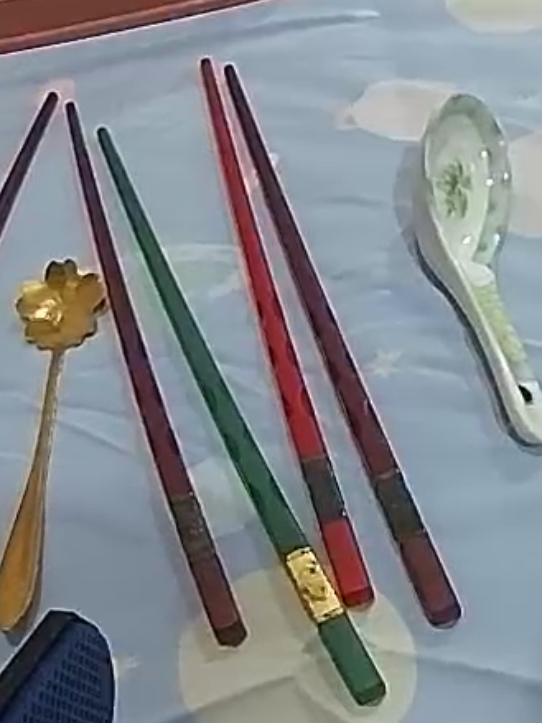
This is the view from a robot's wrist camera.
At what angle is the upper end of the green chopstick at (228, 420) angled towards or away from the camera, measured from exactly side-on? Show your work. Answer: Ends: upper (99, 129); lower (377, 703)
Axis, lower to upper (right, down, forward): x=-0.35, y=-0.64, z=0.69
Result: 47 deg away
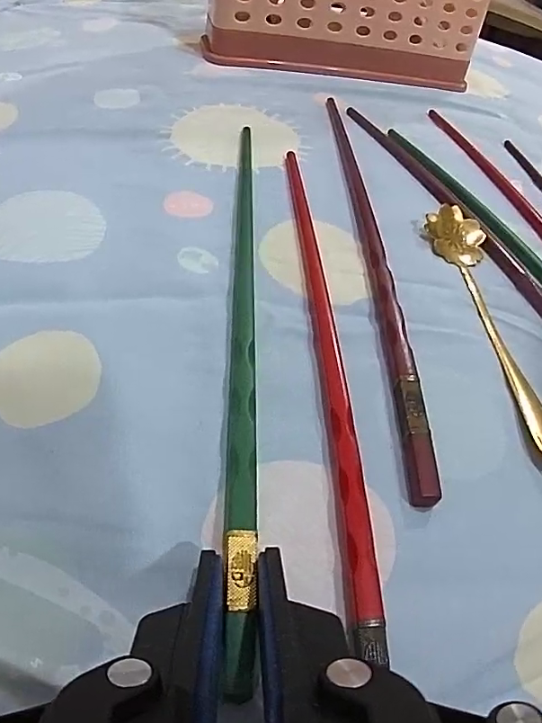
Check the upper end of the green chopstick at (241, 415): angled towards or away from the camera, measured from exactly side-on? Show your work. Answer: Ends: upper (244, 128); lower (237, 703)
Axis, lower to upper (right, down, forward): x=-0.02, y=-0.76, z=0.64
Result: Away
